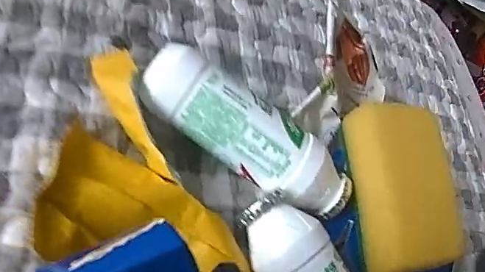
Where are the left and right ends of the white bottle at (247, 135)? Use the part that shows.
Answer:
(148, 65) and (341, 209)
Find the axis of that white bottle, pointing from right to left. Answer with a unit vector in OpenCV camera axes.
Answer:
(-0.80, -0.58, -0.16)
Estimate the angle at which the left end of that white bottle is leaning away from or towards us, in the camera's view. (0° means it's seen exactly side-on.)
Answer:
10° towards us
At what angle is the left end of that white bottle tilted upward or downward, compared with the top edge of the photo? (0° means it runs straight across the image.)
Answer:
37° upward
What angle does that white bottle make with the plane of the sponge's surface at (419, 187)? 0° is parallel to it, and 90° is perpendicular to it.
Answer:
1°
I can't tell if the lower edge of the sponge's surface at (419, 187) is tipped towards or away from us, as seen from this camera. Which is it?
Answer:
towards us
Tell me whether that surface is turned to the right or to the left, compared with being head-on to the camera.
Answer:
to the right
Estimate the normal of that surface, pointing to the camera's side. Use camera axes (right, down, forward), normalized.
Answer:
(0.44, -0.41, -0.80)
